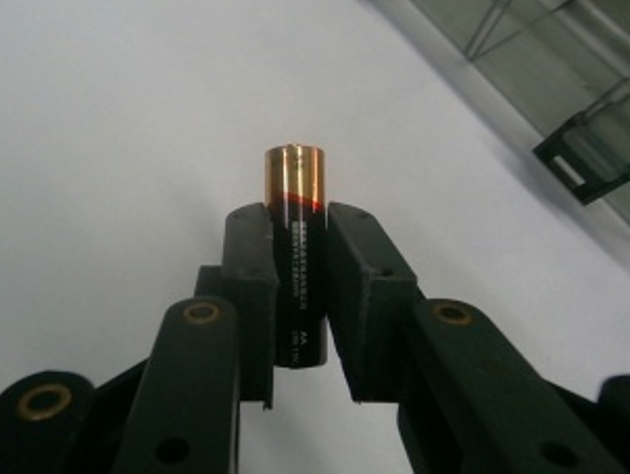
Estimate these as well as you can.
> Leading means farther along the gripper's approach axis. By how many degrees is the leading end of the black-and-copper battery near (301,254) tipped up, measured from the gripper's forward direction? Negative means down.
66
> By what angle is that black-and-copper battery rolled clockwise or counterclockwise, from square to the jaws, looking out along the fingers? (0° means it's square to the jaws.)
Counterclockwise by 1 deg.
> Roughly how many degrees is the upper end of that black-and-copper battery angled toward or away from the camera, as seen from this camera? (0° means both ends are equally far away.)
Away by 2 deg.
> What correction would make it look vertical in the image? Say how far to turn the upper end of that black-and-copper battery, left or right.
Turn it right by 1 deg.
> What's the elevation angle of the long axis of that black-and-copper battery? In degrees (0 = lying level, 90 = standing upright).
12 deg.
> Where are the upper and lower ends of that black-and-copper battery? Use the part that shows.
(299,144) and (302,366)
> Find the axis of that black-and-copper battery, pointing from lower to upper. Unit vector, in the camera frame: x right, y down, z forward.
[-0.02, -1.00, 0.07]
